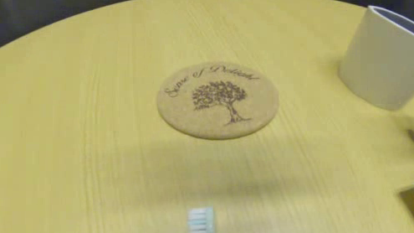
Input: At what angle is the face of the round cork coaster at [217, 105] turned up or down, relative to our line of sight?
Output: up by 44 degrees
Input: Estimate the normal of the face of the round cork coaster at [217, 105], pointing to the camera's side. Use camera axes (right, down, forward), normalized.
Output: x=-0.02, y=-0.66, z=-0.75
